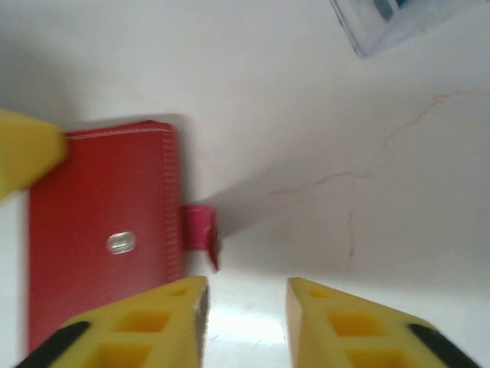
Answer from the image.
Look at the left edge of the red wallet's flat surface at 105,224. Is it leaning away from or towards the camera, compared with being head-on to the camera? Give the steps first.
Normal (right, down, forward): x=-0.12, y=-0.02, z=-0.99
Result: away from the camera
